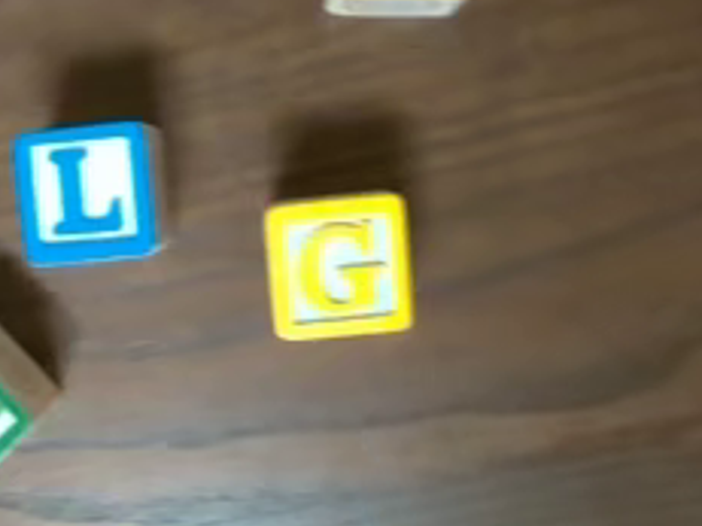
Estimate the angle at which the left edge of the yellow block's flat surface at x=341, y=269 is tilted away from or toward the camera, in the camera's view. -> toward the camera by 2 degrees
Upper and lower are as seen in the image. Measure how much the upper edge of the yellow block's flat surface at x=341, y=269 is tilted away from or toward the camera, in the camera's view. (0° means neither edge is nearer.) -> toward the camera by 6 degrees
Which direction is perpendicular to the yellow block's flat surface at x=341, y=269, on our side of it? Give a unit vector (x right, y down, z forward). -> x=0.04, y=0.10, z=-0.99
